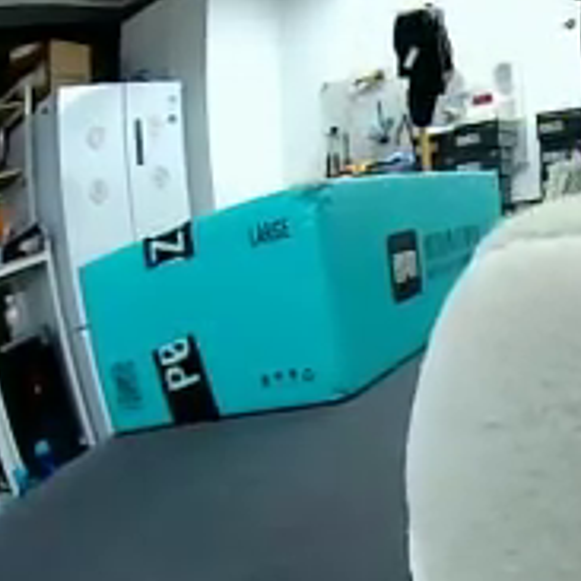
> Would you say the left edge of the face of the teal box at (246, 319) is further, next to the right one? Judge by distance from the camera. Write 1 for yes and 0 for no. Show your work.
Normal (right, down, forward): x=-0.55, y=0.20, z=-0.81
Result: 1
